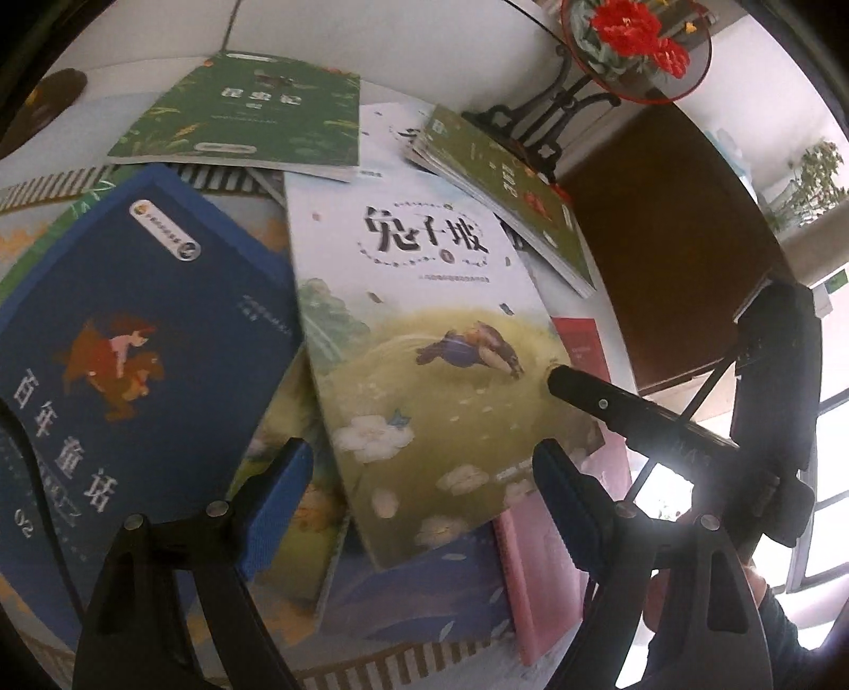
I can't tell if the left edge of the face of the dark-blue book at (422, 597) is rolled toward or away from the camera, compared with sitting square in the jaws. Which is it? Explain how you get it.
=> Normal (right, down, forward): (0.54, -0.32, -0.78)
Line between the fingertips: (1.00, 0.01, 0.02)
Result: toward
